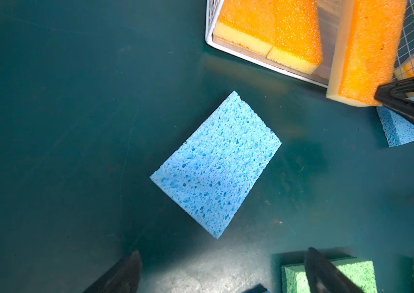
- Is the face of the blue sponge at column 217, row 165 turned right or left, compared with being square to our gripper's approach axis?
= right
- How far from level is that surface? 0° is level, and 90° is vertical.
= 0°
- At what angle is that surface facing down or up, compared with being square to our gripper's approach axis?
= up by 38°
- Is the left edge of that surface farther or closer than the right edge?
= closer
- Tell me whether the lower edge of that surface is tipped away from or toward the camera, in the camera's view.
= toward
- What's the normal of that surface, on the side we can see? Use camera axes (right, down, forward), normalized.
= [0.26, -0.28, -0.92]
